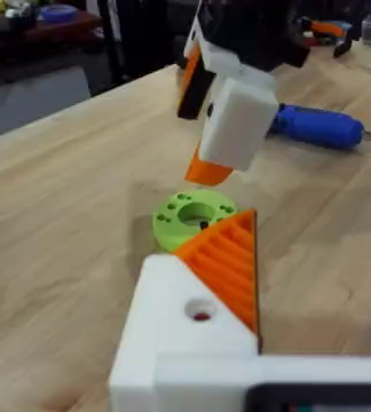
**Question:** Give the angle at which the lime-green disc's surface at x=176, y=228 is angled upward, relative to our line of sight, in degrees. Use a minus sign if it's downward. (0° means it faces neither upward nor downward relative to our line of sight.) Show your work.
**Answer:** Normal (right, down, forward): (-0.10, -0.79, -0.61)
Result: 49

